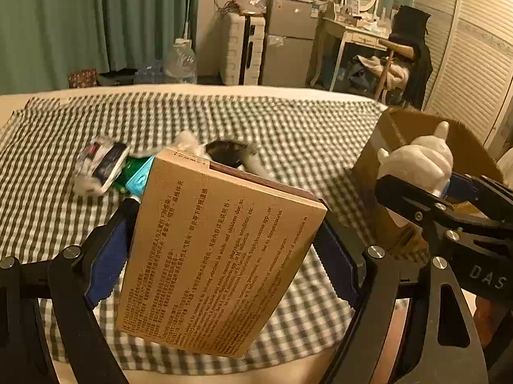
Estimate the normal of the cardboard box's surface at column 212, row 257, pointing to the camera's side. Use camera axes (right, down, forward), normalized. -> (0.16, 0.26, -0.95)
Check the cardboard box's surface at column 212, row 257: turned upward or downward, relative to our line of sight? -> downward
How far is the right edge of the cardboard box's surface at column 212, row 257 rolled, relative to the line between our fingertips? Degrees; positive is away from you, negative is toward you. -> 1
